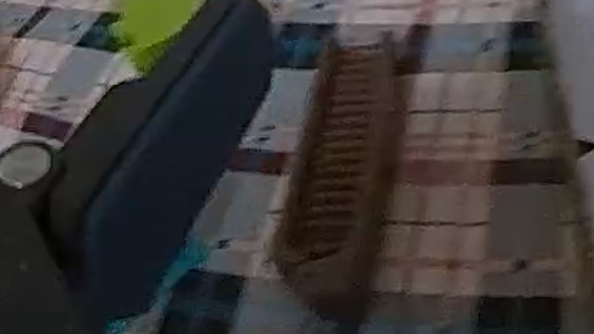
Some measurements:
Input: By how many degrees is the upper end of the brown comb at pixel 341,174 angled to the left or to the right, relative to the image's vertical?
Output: right by 11°
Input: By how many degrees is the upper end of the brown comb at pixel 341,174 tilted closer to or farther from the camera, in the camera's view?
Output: farther by 39°
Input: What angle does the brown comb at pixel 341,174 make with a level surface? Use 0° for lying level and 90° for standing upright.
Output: 2°
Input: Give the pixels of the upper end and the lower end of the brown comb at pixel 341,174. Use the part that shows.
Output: 369,34 and 317,313
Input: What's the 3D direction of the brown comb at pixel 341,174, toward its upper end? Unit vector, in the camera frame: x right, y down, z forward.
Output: x=0.21, y=-0.76, z=0.61
